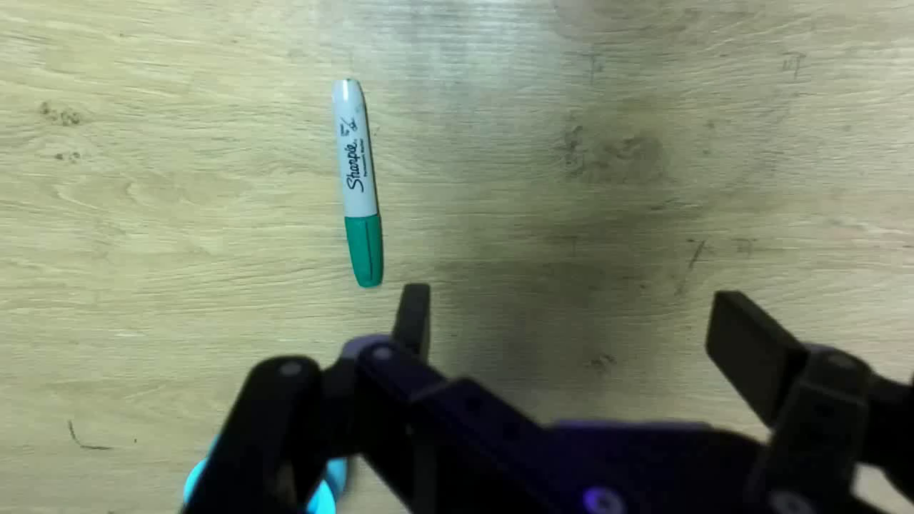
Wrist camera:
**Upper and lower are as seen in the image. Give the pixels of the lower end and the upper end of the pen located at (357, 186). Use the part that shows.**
(369, 286) and (345, 78)

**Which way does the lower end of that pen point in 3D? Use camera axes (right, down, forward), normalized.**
(0.05, 0.93, 0.35)

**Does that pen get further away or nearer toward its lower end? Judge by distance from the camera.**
Further away.

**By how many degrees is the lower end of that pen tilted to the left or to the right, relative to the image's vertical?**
Right by 7°.

